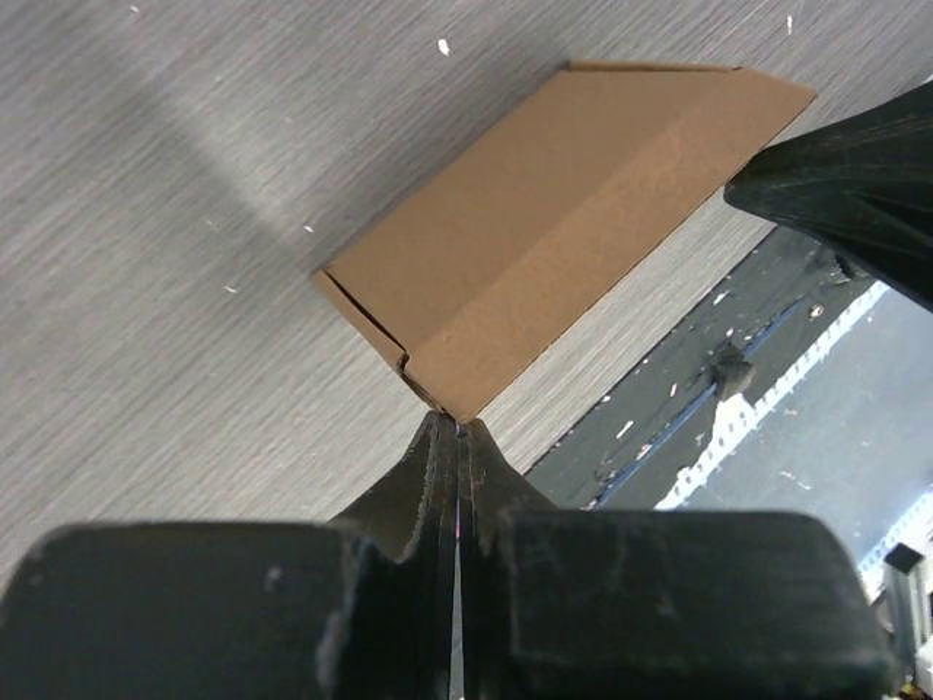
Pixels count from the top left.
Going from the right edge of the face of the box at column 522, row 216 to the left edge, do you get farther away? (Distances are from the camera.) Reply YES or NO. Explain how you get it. Normal (right, down, forward): (-0.48, -0.63, -0.61)
Result: YES
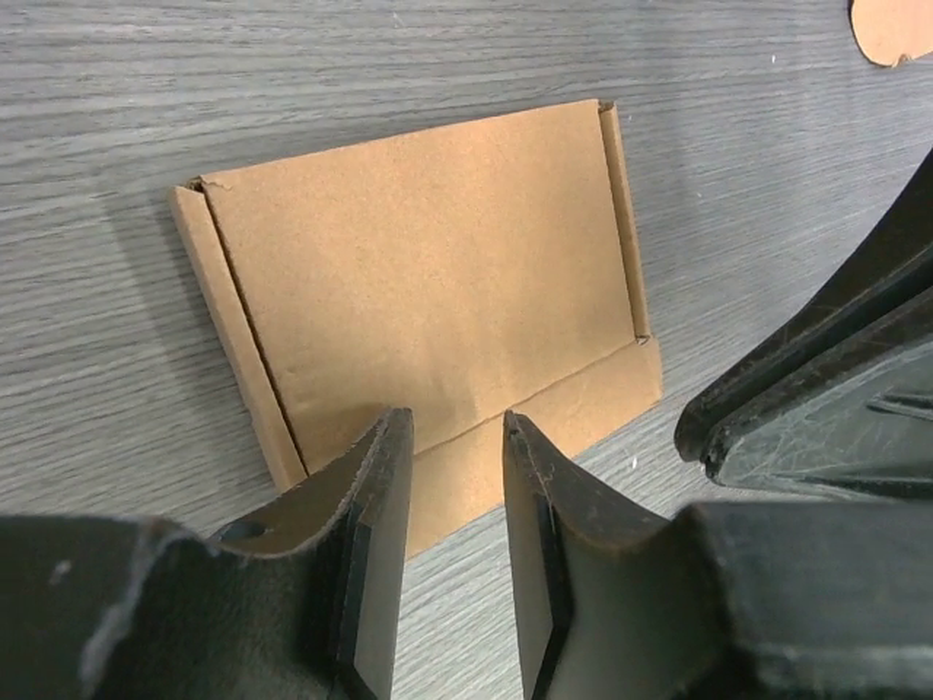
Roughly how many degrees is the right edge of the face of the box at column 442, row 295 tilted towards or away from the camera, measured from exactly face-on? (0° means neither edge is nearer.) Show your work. Normal (right, down, forward): (0.53, 0.09, -0.84)
Result: away by 30 degrees
